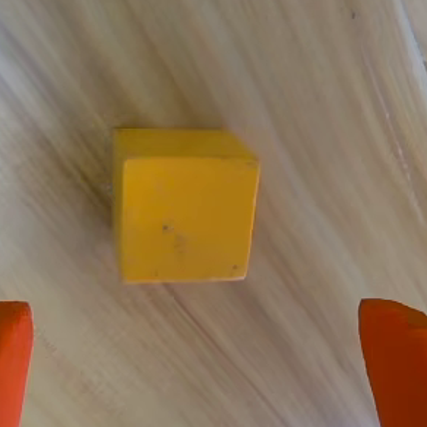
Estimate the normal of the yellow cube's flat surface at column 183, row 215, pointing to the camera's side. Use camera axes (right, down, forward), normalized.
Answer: [0.24, 0.33, -0.91]
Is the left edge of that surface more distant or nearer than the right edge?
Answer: nearer
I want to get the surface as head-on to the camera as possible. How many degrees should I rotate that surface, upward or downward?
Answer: turn it 20 deg up
